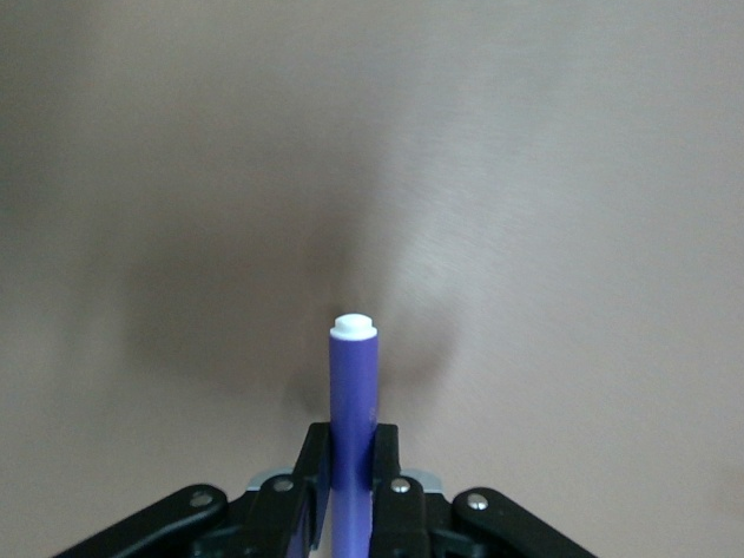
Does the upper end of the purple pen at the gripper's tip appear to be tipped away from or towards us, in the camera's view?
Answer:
towards us
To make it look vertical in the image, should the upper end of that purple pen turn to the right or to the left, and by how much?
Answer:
turn it 2 degrees to the left
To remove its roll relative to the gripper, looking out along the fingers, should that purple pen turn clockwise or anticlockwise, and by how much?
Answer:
turn it 3 degrees anticlockwise
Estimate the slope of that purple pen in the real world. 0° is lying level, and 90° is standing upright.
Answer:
1 degree
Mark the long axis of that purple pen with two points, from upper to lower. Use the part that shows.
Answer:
[357, 314] and [350, 557]
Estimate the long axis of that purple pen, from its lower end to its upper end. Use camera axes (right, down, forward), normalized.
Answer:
[0.03, -0.99, -0.11]
